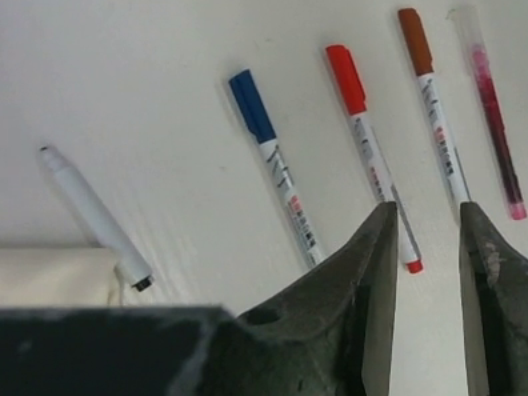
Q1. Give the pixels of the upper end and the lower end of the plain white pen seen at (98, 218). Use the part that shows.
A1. (41, 146) and (151, 286)

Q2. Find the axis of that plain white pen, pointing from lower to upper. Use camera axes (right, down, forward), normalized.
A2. [-0.58, -0.81, 0.00]

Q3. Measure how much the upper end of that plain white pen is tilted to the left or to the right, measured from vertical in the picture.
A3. 38 deg left

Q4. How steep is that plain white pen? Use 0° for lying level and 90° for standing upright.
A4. 2 deg

